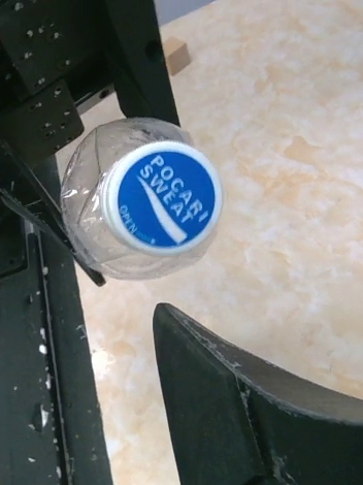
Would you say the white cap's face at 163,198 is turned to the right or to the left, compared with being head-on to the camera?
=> Right.
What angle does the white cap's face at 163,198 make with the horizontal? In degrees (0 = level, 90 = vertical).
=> 48°.
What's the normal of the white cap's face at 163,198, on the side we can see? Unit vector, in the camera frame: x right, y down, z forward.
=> x=0.23, y=0.12, z=-0.97
